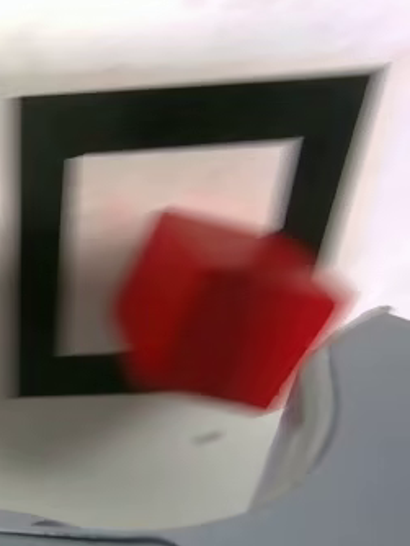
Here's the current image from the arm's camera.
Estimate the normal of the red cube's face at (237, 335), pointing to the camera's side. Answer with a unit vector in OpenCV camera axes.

(0.25, 0.41, -0.88)

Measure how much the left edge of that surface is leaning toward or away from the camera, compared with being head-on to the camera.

18 deg toward.

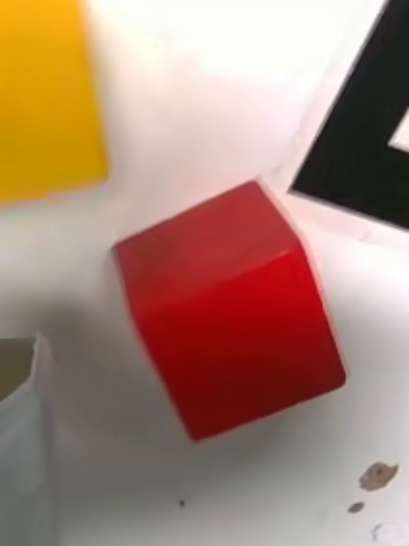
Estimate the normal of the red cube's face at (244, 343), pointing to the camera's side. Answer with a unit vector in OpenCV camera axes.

(0.18, 0.41, -0.89)

